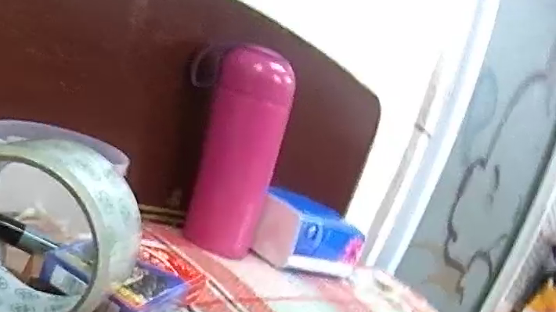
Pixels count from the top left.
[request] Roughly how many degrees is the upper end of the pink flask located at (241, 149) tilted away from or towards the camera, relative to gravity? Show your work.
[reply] Ends: upper (260, 46); lower (216, 253)
Axis, lower to upper (right, down, forward): (0.28, -0.94, -0.17)
Up: (0.42, -0.90, -0.10)
Result: towards by 4 degrees
